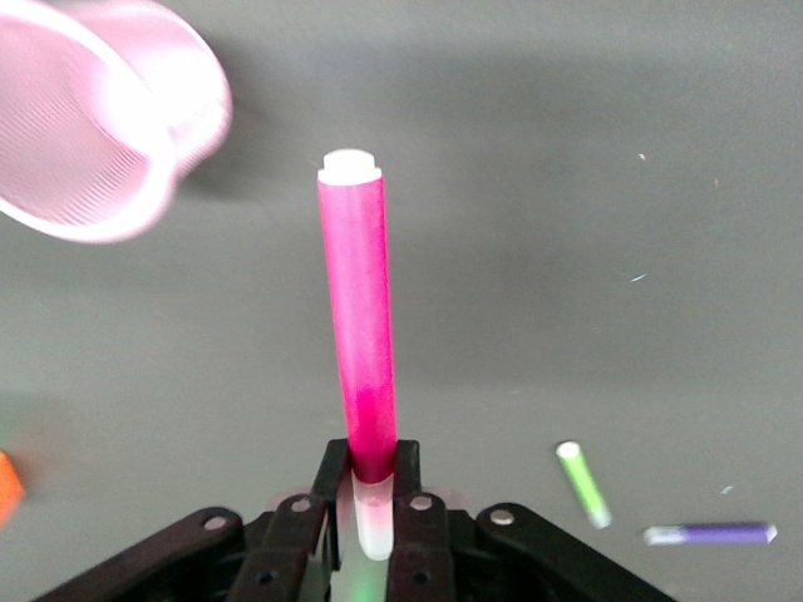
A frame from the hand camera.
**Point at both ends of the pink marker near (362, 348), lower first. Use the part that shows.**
(382, 558) and (344, 149)

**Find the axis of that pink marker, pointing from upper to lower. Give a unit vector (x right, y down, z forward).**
x=0.04, y=0.87, z=0.49

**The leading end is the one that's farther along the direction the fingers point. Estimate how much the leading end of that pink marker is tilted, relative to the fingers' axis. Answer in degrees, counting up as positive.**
-65

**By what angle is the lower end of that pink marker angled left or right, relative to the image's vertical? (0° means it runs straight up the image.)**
right by 5°

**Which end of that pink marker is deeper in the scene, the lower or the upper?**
lower

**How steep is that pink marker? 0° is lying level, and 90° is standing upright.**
4°

